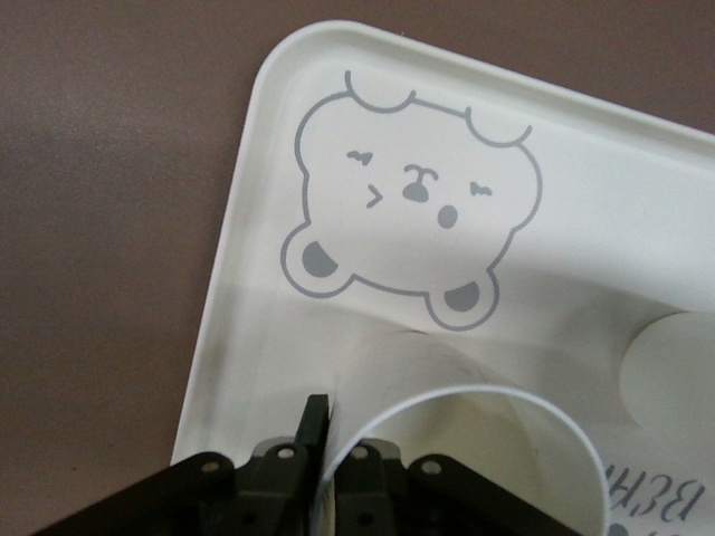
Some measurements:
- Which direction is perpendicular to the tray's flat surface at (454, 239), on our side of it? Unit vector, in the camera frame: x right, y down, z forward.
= x=0.07, y=0.14, z=-0.99
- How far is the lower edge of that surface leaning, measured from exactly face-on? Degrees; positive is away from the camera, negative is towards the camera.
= 4
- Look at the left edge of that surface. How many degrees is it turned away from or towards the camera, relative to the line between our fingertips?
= 4 degrees towards
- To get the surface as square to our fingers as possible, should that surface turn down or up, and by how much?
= turn it 4 degrees up
